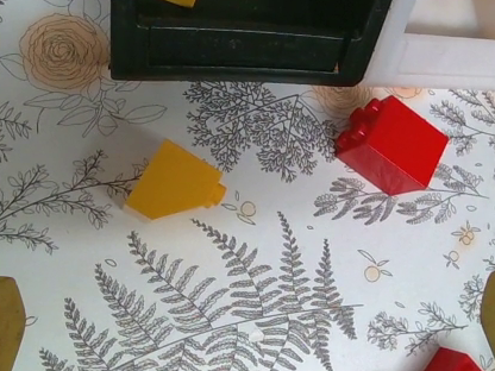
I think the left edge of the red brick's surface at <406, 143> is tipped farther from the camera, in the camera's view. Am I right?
no
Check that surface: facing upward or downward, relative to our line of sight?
upward
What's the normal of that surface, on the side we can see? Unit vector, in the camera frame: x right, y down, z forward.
x=0.26, y=-0.13, z=-0.96
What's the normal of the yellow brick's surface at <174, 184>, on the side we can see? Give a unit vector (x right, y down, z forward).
x=0.28, y=-0.14, z=-0.95
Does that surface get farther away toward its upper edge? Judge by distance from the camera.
yes
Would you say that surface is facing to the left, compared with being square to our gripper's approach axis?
no
